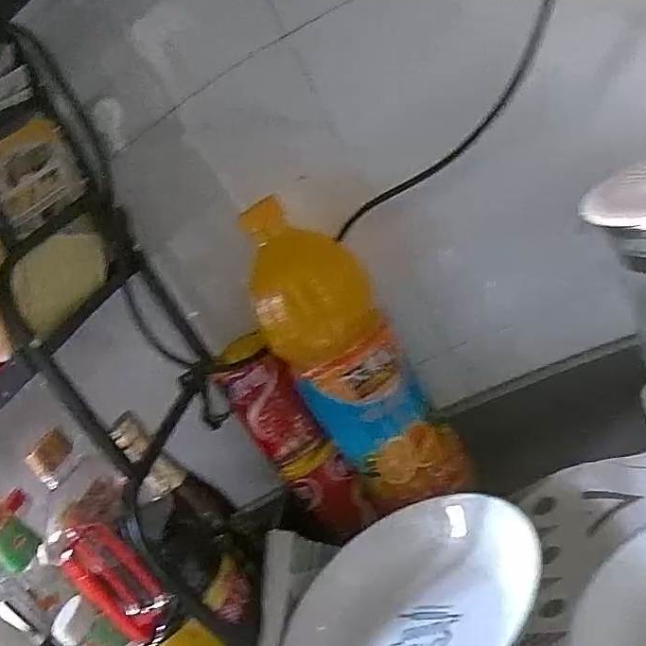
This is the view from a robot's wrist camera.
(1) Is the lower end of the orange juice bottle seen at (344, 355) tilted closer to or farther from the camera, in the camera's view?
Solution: farther
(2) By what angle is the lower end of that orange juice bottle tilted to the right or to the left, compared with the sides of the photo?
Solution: 31 degrees right
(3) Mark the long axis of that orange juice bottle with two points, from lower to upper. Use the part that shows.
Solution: (440, 506) and (257, 202)
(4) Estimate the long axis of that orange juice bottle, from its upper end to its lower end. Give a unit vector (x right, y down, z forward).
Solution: x=0.53, y=0.84, z=0.16
